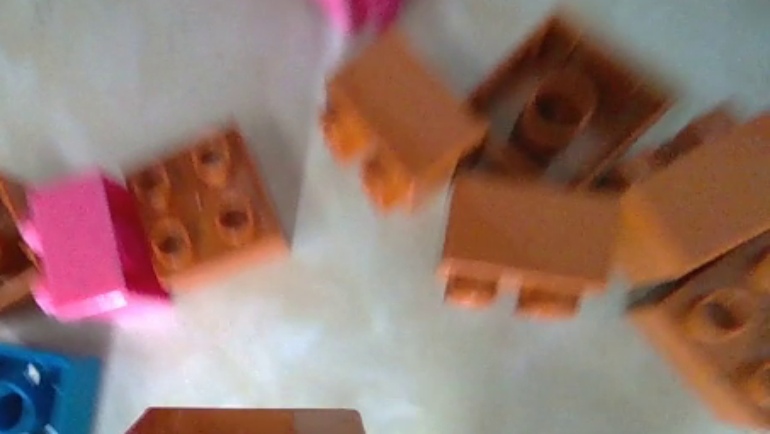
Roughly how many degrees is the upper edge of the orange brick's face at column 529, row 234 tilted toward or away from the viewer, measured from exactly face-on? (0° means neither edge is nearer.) 11 deg away from the viewer
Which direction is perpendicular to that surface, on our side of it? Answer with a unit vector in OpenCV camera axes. x=-0.03, y=-0.21, z=-0.98
